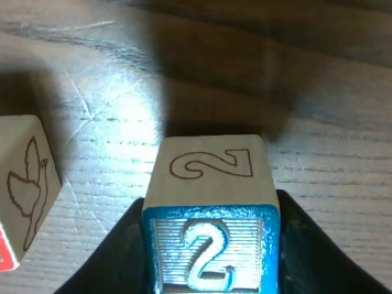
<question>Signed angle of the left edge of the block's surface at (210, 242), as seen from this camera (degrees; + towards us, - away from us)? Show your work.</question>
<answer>Normal (right, down, forward): (-0.05, 0.41, -0.91)
Result: -1</answer>
